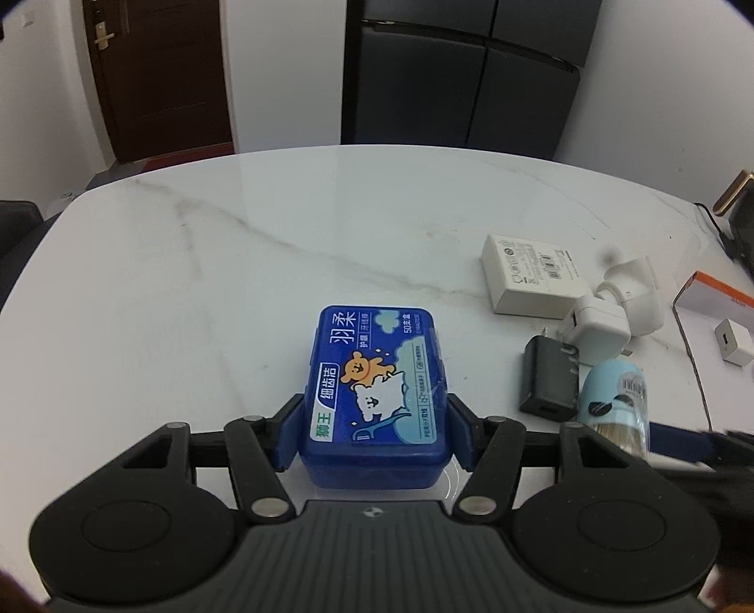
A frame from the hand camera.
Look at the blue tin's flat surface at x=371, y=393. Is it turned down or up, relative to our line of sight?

up

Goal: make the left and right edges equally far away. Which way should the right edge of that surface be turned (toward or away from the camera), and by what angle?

turn it 2° toward the camera

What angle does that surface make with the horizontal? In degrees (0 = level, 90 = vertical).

11°

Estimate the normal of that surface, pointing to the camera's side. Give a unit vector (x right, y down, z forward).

(0.05, -0.76, -0.64)

